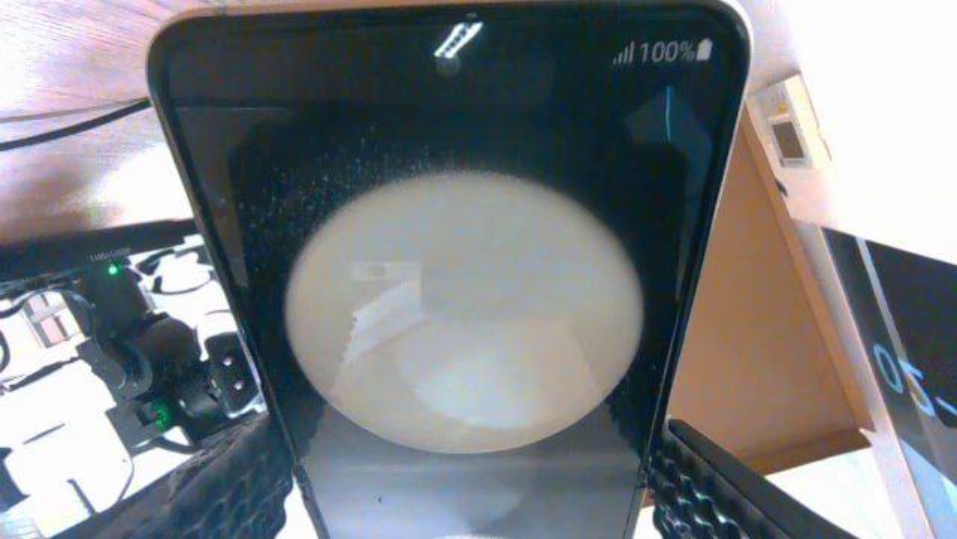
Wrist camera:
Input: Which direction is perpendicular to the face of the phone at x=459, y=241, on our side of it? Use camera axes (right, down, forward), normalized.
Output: [-0.02, 0.47, -0.88]
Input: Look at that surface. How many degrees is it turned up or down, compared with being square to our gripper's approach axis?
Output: down by 2 degrees
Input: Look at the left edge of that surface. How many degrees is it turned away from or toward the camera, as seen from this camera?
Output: away from the camera by 3 degrees
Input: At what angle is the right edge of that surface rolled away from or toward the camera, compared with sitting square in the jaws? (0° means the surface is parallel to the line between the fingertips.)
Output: toward the camera by 1 degree
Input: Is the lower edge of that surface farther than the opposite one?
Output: yes
